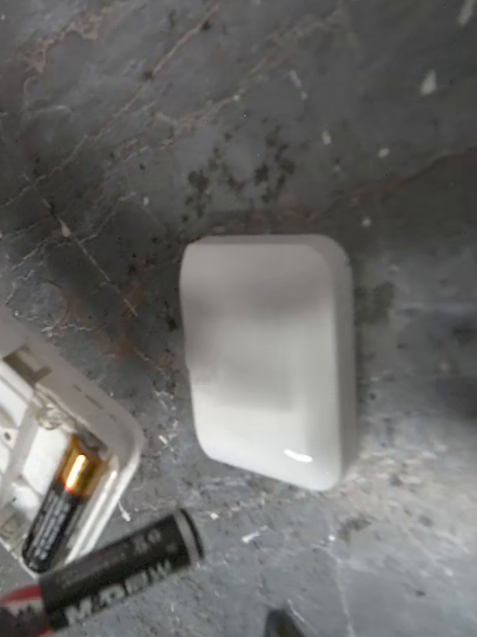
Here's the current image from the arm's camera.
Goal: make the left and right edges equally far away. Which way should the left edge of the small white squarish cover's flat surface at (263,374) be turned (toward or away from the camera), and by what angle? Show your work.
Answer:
Normal (right, down, forward): x=-0.46, y=0.27, z=-0.85
Result: turn it 27 degrees toward the camera
